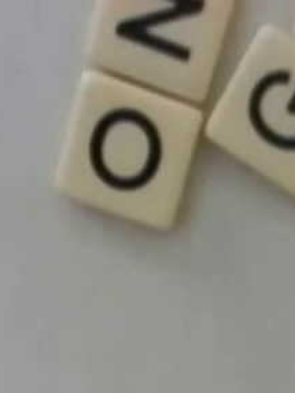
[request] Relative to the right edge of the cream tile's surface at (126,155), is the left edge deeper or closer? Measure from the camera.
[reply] Deeper
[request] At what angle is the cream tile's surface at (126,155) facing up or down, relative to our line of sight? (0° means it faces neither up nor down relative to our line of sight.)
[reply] Up by 3°
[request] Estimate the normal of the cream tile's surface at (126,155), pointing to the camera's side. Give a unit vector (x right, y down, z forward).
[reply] x=-0.20, y=-0.02, z=-0.98
